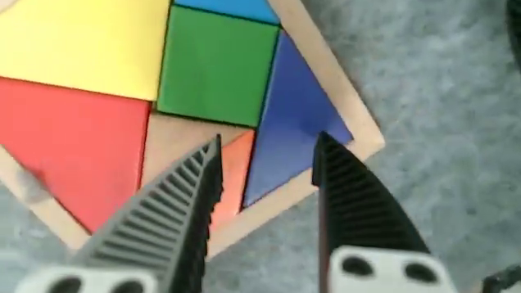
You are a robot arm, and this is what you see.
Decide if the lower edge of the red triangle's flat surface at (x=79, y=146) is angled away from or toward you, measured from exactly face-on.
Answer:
away
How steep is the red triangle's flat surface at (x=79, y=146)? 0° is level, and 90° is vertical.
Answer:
4°
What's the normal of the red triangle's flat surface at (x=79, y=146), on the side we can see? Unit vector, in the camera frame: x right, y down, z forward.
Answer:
(0.00, 0.39, -0.92)
